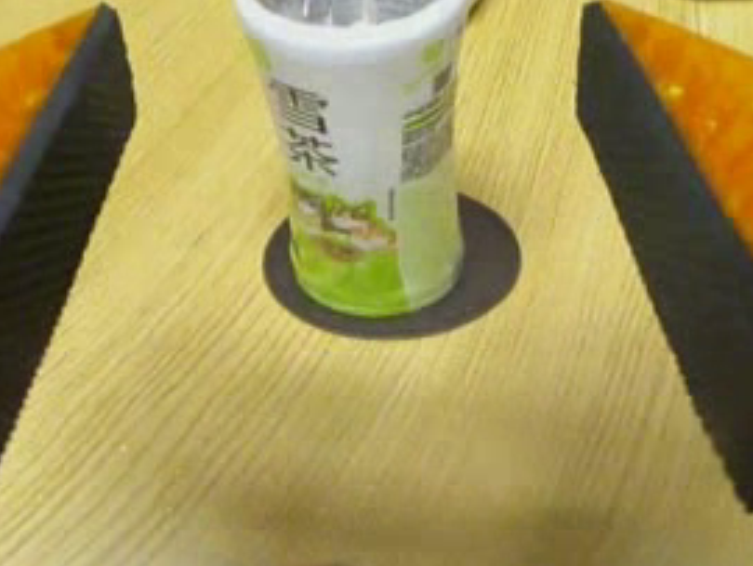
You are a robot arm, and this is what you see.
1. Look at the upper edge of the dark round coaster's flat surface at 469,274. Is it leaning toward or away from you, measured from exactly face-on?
away from me
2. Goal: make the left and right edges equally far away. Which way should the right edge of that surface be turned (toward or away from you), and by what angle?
turn it away from me by 5 degrees
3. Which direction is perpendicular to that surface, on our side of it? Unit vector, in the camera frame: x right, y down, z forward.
(-0.14, -0.47, -0.87)
